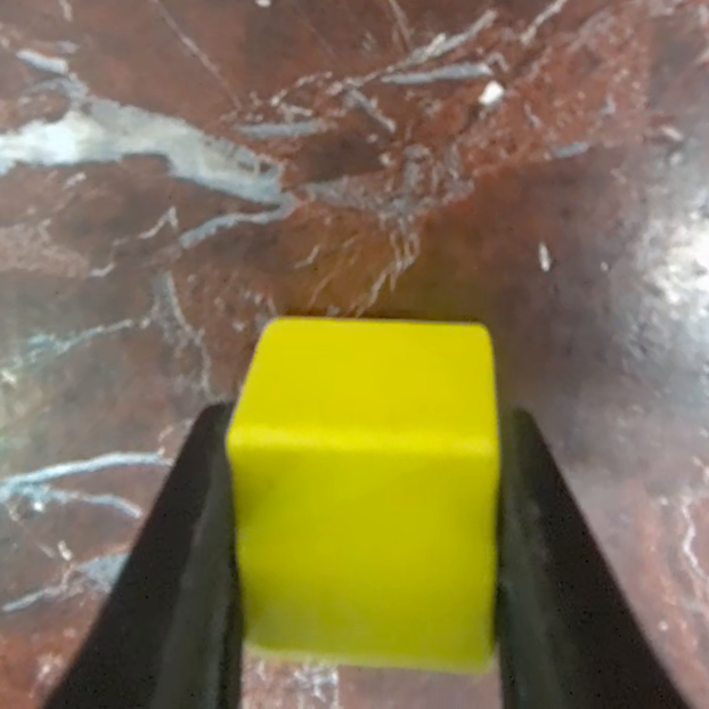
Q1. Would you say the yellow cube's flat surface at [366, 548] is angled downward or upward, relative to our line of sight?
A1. Downward.

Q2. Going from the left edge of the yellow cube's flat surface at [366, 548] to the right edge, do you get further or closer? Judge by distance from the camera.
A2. Closer.

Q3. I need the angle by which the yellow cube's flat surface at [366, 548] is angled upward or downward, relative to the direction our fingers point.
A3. Upward by 17 deg.

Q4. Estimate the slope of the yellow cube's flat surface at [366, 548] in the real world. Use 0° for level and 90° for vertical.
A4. 6 deg.

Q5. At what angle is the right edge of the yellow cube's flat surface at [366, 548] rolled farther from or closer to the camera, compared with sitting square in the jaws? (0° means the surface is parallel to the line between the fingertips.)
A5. Closer to the camera by 6 deg.

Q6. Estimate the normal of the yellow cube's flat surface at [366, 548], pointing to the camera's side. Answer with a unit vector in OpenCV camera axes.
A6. [-0.13, 0.51, -0.85]

